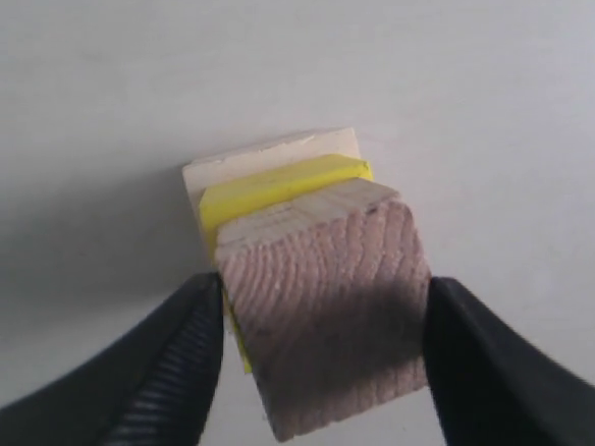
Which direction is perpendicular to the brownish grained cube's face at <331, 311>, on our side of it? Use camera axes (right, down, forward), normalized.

[0.08, 0.17, -0.98]

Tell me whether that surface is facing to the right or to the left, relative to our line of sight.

right

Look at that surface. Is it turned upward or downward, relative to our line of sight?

down

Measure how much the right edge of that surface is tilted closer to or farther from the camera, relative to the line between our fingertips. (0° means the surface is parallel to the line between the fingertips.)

farther by 7 deg

